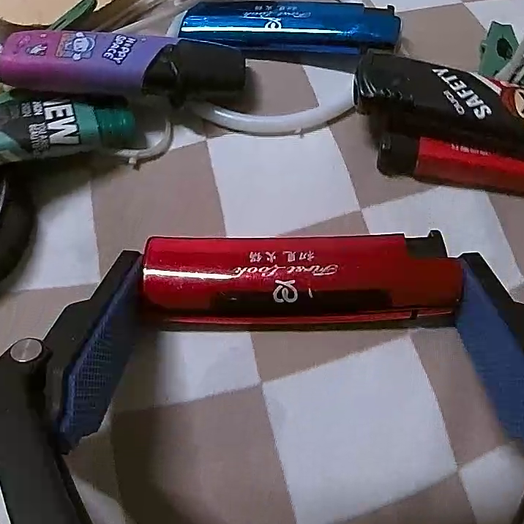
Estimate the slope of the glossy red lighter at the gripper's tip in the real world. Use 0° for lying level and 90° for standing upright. 1 degree.
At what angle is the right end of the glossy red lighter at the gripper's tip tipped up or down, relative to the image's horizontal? Up by 2 degrees.
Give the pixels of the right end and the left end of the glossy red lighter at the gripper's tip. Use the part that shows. (462, 272) and (141, 281)
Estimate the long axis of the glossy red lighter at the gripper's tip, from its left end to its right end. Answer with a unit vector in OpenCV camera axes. (1.00, -0.02, -0.08)
